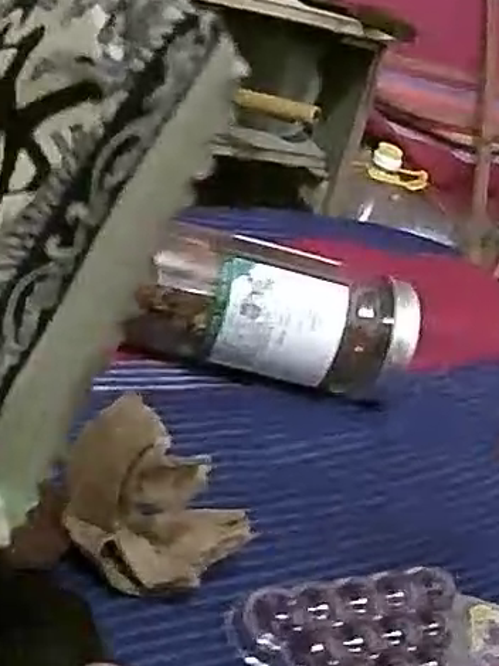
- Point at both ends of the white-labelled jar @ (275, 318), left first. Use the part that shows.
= (132, 284) and (417, 353)
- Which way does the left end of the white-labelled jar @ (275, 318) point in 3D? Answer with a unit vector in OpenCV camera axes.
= [-0.96, -0.22, -0.19]
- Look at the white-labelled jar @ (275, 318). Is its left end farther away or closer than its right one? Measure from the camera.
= closer
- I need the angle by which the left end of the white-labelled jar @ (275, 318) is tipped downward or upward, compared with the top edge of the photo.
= 14° upward
